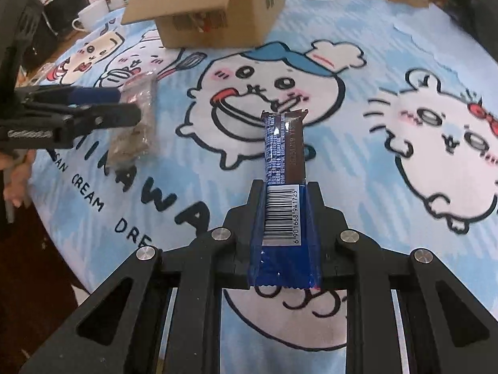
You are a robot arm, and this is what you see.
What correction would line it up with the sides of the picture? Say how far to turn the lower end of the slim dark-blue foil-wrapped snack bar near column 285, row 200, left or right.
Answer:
0 degrees
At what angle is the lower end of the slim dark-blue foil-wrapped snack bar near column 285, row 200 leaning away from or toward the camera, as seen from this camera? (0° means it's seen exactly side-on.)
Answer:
29 degrees toward the camera
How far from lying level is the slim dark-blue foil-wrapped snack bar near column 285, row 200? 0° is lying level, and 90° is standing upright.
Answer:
0 degrees
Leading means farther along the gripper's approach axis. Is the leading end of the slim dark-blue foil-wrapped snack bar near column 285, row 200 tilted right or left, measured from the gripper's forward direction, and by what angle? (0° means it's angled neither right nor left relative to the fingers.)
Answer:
0 degrees
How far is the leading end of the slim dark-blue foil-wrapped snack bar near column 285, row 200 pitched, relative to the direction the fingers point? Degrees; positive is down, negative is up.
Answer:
-33
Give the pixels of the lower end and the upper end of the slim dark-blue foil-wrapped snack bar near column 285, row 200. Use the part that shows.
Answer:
column 285, row 289 and column 284, row 111
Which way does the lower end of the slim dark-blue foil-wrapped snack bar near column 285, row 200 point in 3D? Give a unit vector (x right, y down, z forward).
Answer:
(-0.08, 0.88, -0.47)
